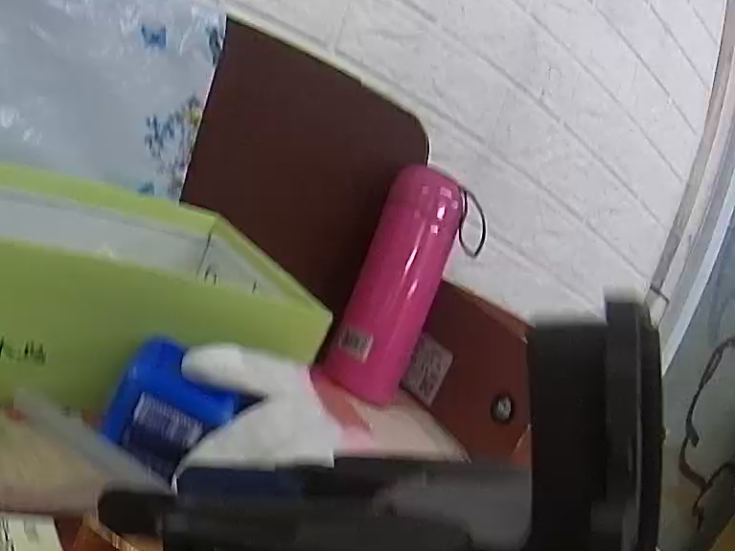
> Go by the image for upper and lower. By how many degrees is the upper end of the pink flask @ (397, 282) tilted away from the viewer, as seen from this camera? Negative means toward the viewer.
5
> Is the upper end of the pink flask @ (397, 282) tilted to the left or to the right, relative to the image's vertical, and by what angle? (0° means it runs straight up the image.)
right by 20 degrees
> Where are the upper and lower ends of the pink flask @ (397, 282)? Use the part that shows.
(434, 169) and (353, 394)
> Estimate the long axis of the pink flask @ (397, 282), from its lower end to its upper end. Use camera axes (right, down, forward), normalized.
x=0.38, y=-0.92, z=0.08
